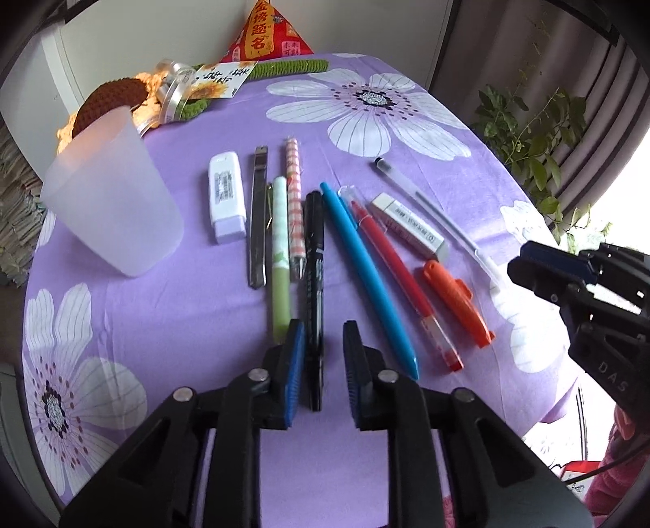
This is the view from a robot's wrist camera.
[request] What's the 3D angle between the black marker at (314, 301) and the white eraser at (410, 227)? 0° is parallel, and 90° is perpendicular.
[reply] 46°
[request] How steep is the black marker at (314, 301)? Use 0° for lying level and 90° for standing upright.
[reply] 2°
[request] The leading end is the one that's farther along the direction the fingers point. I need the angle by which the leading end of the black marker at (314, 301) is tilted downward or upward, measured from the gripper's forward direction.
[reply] upward by 50°
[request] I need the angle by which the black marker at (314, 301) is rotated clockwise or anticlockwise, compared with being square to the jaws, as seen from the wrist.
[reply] anticlockwise by 1°
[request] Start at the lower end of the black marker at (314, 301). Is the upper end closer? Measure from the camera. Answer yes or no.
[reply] no
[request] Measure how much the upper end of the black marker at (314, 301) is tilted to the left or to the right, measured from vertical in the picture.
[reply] 0°
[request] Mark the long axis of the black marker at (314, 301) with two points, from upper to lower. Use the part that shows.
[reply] (315, 191) and (315, 411)
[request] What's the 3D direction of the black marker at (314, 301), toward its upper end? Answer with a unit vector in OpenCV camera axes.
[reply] x=-0.01, y=-0.91, z=0.41
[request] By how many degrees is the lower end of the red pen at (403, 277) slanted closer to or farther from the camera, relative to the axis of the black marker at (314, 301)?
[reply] farther from the camera by 11°
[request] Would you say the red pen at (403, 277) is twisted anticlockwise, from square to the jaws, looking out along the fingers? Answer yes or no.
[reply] yes
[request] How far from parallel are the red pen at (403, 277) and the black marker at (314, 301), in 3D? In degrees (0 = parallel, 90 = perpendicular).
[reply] 26°
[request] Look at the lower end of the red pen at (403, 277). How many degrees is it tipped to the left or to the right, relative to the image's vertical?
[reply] to the right by 32°
